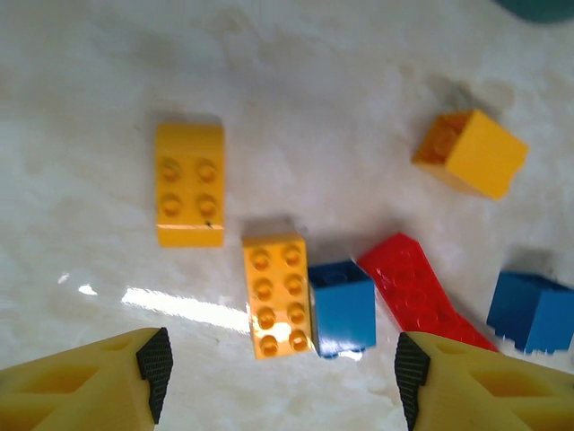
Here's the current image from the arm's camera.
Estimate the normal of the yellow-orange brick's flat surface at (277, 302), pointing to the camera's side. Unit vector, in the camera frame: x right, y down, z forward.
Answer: x=0.17, y=0.18, z=-0.97
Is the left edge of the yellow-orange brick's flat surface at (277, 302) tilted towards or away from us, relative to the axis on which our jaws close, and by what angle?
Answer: 9° towards
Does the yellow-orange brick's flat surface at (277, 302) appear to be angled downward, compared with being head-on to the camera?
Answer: Yes
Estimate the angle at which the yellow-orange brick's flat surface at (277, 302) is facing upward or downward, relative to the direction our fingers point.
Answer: 15° up
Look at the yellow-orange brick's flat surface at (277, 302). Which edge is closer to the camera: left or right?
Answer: Left
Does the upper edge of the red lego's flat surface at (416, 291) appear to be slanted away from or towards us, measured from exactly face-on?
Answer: Towards
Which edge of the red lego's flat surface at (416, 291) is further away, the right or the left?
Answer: Right
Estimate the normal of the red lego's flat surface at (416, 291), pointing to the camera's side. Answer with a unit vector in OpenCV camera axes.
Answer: x=0.20, y=0.24, z=-0.95
